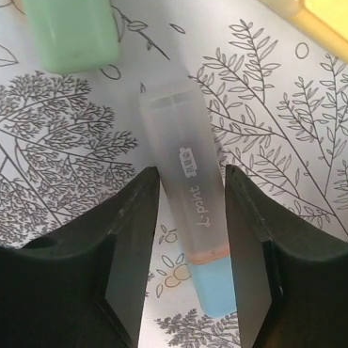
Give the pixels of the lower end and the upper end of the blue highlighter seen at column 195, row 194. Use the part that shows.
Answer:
column 223, row 316 and column 169, row 83
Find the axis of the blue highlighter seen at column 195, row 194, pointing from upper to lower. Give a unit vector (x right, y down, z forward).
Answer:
[0.22, 0.86, 0.46]
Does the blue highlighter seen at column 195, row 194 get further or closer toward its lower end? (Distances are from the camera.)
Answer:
further
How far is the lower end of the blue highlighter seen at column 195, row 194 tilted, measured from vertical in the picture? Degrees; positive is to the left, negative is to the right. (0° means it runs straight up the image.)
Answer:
-13
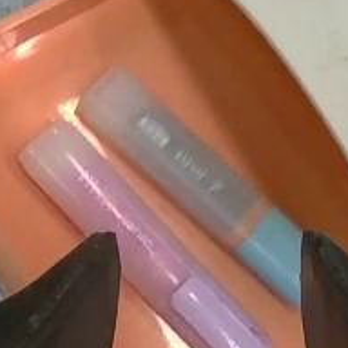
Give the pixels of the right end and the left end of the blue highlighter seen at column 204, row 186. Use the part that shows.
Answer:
column 314, row 287 and column 94, row 86
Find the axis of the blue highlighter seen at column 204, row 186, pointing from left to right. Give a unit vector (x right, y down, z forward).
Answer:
[0.74, 0.67, 0.07]
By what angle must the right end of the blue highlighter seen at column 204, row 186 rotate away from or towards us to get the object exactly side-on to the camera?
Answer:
turn it towards us by 7°
